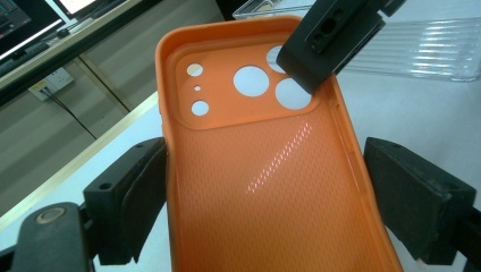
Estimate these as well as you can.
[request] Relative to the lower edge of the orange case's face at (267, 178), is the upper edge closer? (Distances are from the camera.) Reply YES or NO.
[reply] NO
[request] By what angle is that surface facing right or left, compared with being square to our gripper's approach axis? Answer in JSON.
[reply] {"direction": "right", "degrees": 1}
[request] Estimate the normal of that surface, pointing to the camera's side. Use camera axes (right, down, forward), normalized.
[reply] (0.02, -0.33, -0.94)
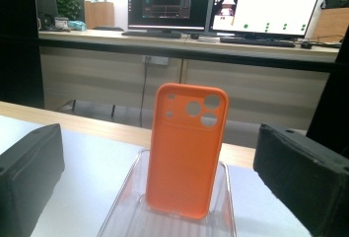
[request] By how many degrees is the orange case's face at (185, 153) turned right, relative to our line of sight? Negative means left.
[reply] -1
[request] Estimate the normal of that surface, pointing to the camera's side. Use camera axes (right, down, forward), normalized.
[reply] (-0.06, 0.20, -0.98)
